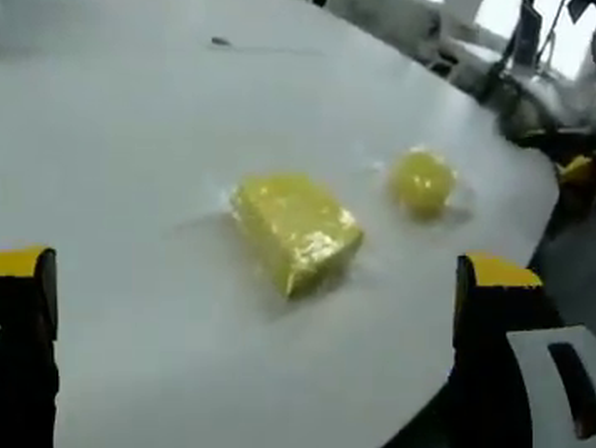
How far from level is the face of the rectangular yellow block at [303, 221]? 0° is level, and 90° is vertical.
4 deg.
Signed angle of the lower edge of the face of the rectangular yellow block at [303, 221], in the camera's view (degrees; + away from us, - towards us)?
-41
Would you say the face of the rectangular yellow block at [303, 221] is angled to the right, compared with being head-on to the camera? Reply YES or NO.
YES
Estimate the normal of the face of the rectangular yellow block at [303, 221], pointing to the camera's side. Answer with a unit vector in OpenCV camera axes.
x=0.33, y=-0.61, z=-0.72
